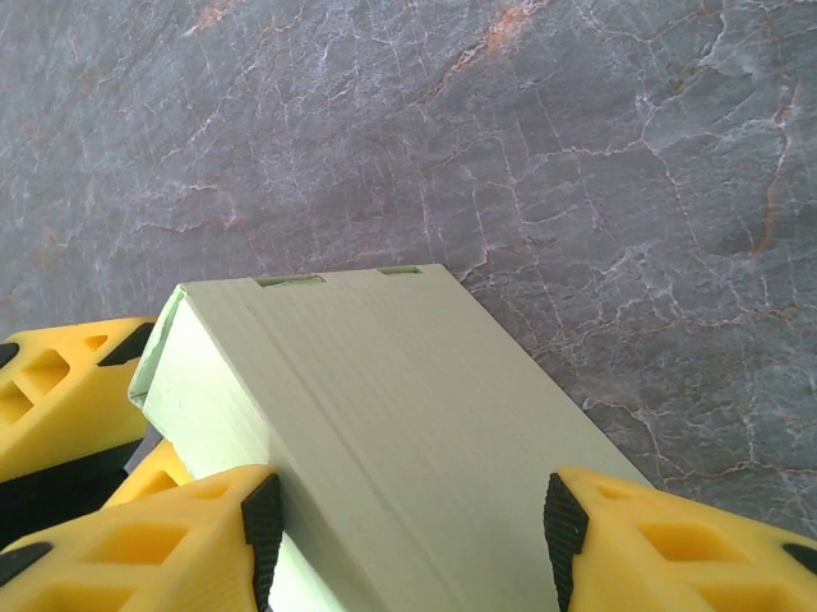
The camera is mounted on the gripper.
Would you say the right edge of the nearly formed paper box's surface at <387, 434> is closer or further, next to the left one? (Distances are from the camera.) further
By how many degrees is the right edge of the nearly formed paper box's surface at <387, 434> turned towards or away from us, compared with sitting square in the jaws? 31° away from us
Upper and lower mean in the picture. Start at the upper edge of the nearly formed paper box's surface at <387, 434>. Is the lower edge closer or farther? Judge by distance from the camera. closer
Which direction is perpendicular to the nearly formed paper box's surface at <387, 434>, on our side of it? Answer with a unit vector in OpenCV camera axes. x=0.51, y=-0.68, z=-0.52
